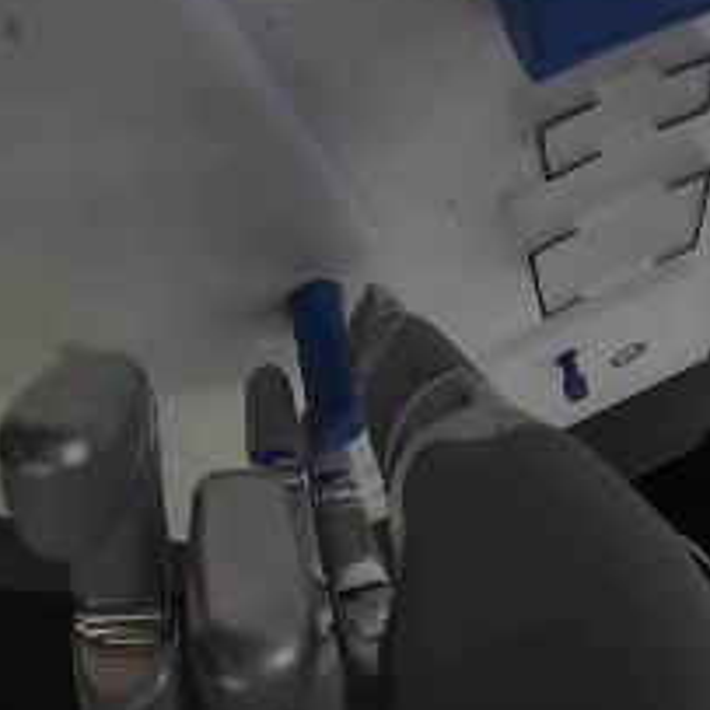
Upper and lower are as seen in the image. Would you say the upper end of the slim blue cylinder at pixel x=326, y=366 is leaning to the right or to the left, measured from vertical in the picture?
To the left.
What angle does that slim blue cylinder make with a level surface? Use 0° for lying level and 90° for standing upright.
83 degrees.
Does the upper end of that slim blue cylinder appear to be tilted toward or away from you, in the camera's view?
Away from me.
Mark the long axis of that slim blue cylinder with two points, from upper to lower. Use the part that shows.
x=310, y=282 and x=342, y=449
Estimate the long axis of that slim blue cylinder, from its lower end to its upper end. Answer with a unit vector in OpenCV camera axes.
[-0.23, -0.87, 0.44]
